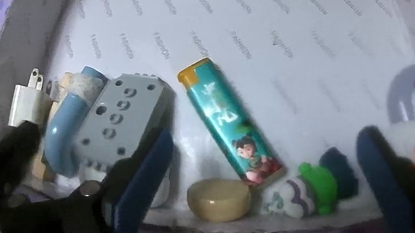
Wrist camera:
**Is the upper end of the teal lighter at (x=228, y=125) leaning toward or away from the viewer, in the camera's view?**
away from the viewer

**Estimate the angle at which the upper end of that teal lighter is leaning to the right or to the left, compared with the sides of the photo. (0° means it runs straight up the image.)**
to the left by 32 deg

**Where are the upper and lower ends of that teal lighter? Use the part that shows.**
(x=191, y=64) and (x=267, y=184)

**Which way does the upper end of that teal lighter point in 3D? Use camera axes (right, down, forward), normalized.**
[-0.49, -0.82, 0.29]

